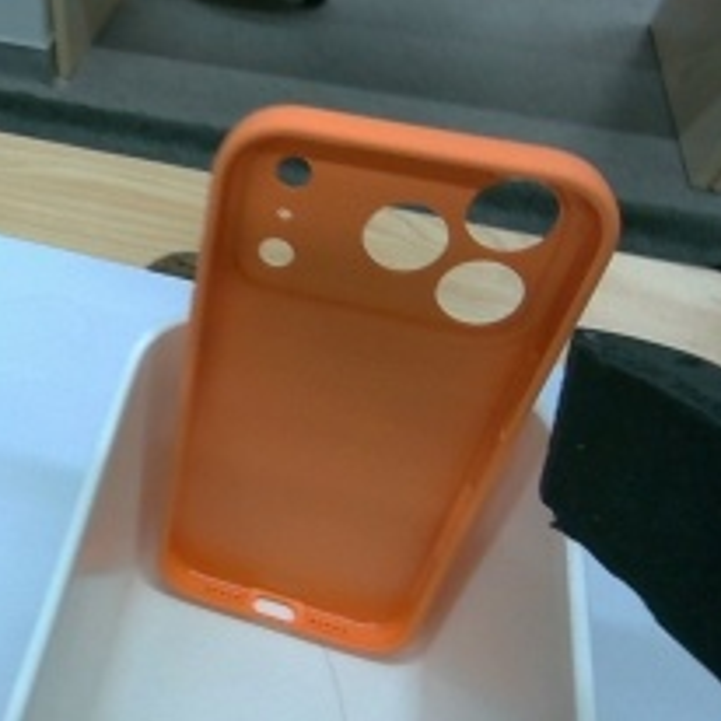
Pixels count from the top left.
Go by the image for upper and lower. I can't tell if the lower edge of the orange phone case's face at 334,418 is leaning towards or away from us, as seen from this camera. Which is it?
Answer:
Away.
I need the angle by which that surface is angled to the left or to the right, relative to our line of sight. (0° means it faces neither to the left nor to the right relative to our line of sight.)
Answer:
5 deg left.
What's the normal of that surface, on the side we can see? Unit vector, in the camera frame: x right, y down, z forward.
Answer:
(-0.04, 0.59, -0.81)
